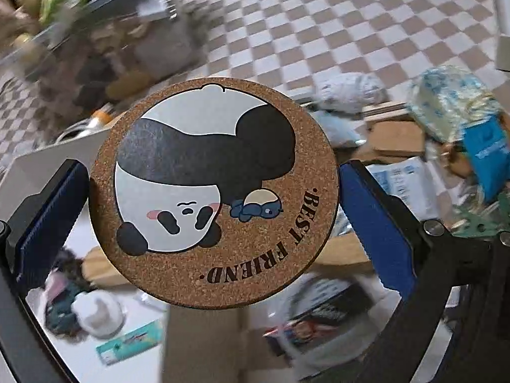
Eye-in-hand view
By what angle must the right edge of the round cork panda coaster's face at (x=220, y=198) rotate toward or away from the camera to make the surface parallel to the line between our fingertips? turn it 5° away from the camera
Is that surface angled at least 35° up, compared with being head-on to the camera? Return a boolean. false
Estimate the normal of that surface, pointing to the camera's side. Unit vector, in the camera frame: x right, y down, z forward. x=0.04, y=-0.30, z=-0.95
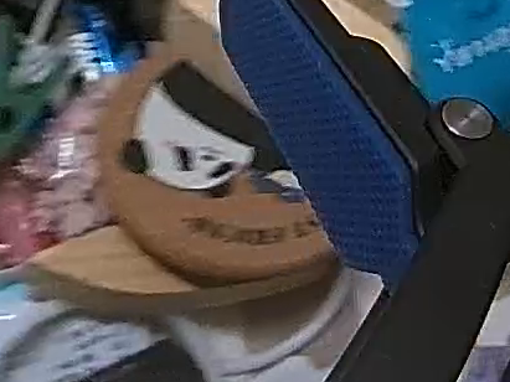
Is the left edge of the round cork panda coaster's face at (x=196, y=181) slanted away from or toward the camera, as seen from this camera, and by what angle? 13° toward the camera
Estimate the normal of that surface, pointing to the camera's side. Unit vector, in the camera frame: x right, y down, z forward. x=0.24, y=-0.51, z=-0.82
